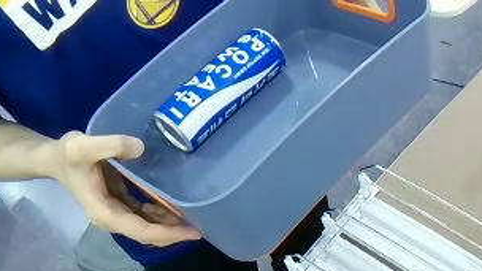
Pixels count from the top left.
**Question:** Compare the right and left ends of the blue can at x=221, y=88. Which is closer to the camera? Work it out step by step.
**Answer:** Ends: left x=166, y=137; right x=278, y=42
Axis, right to left (right, down, forward): x=-0.69, y=0.65, z=-0.32
Result: the left end

